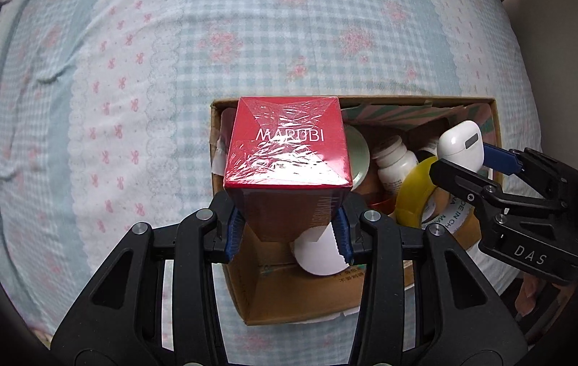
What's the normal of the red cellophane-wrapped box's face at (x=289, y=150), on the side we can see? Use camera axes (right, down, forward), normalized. x=-0.02, y=-0.35, z=-0.94
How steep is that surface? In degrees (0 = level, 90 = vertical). 29°
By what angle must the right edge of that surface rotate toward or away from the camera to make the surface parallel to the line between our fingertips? turn it 2° away from the camera
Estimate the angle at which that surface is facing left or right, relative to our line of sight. 1° left
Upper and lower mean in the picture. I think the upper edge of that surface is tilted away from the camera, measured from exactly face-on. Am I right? yes
